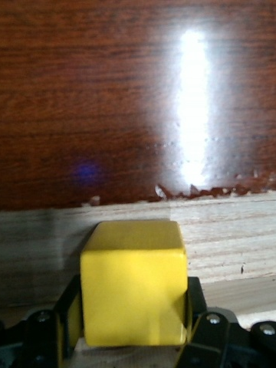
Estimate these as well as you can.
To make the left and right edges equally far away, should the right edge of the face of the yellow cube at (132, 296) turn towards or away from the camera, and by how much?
turn it 4 degrees away from the camera
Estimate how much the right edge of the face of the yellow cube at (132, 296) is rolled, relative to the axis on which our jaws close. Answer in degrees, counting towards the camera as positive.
0
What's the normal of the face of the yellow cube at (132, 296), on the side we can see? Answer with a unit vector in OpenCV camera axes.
(-0.06, 0.05, -1.00)
